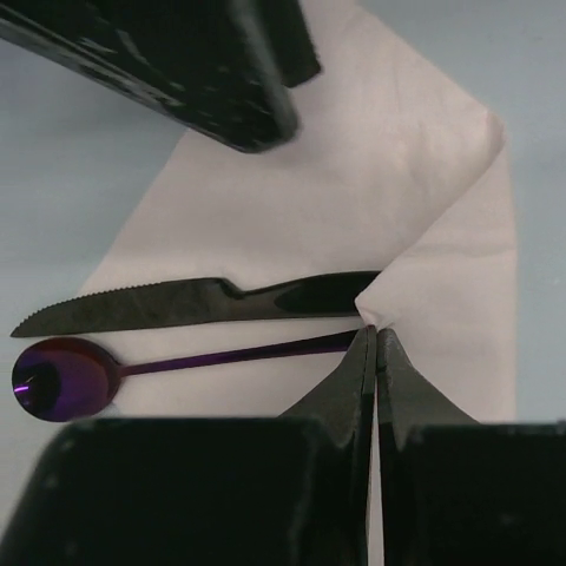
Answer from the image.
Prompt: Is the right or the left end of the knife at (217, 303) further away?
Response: Left.

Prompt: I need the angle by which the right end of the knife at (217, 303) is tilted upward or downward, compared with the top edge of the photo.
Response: Up by 3°.

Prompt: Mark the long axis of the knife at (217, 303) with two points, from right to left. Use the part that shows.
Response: (380, 294) and (9, 316)

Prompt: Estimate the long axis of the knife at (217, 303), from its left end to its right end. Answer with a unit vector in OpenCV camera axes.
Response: (0.90, -0.07, -0.43)

